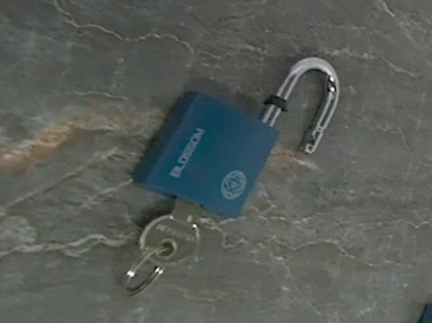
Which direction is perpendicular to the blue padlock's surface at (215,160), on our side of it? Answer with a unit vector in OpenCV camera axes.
x=0.52, y=0.05, z=-0.85
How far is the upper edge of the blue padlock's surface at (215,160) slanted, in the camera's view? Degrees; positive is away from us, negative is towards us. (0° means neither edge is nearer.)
-3
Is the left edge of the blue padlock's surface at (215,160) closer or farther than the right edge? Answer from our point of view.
Closer.
